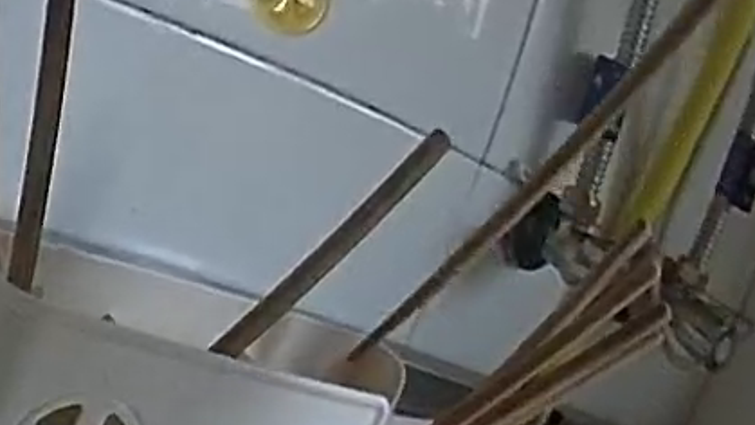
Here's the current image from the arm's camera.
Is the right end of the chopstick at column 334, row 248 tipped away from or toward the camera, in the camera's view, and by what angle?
1° away from the camera

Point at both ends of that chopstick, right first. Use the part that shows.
column 445, row 135 and column 218, row 357

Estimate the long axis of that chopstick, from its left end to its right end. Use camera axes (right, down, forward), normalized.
(0.74, -0.67, 0.06)

